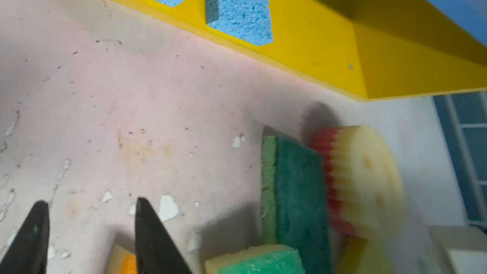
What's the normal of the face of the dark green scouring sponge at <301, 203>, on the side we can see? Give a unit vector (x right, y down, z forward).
[0.80, -0.05, -0.60]
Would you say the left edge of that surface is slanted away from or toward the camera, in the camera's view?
toward the camera
